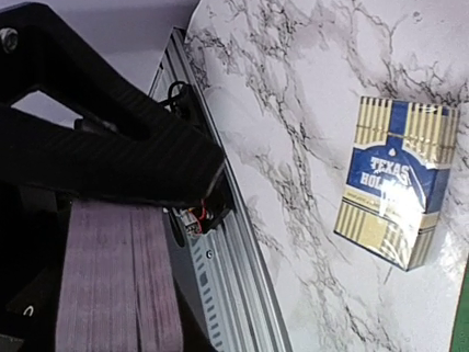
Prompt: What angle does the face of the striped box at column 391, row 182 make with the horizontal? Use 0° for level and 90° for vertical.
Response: 1 degree

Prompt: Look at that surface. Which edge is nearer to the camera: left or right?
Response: Right

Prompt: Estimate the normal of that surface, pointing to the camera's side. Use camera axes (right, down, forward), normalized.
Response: [-0.84, -0.04, -0.54]

